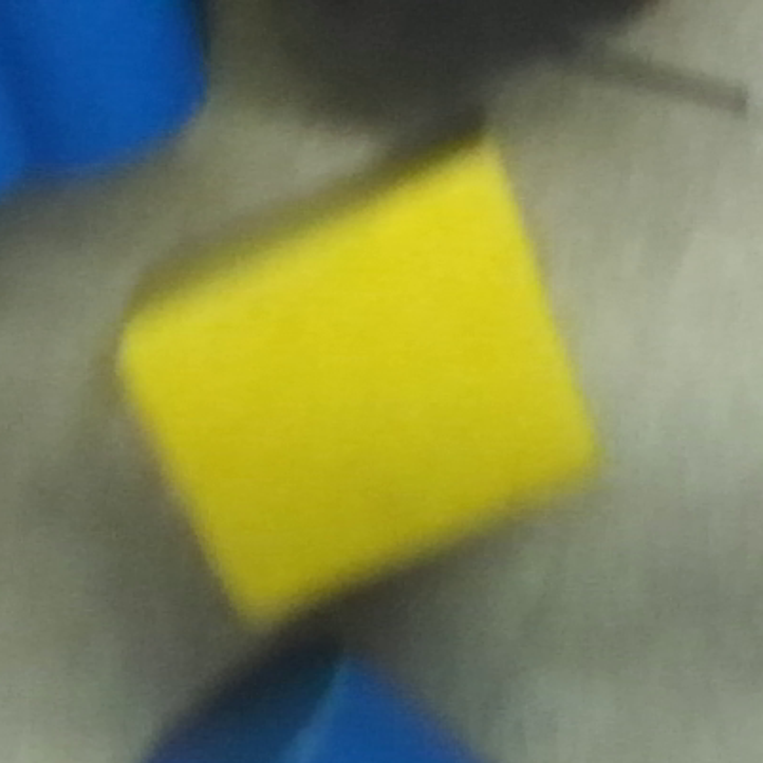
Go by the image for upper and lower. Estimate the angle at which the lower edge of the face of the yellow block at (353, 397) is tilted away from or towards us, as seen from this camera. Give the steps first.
Normal (right, down, forward): (0.06, 0.40, -0.92)
Result: Away by 24°.
